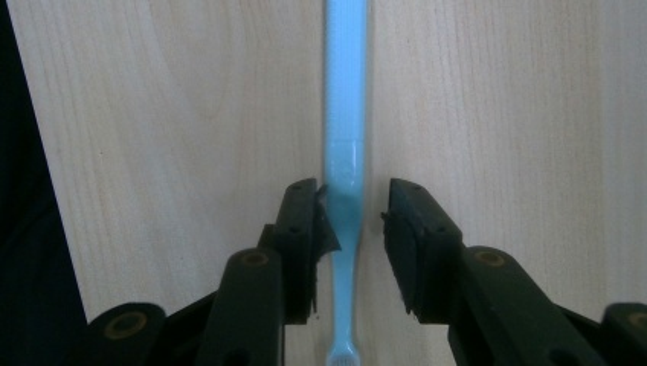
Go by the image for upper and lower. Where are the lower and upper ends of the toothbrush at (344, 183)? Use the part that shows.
(344, 365) and (345, 0)
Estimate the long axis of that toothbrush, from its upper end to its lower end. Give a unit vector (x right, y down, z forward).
x=0.01, y=0.98, z=0.19
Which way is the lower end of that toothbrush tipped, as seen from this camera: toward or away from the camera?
Away.
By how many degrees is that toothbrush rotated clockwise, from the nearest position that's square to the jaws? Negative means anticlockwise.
-1
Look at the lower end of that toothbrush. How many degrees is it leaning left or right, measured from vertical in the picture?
0 degrees.
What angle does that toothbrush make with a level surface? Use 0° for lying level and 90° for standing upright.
1 degree.
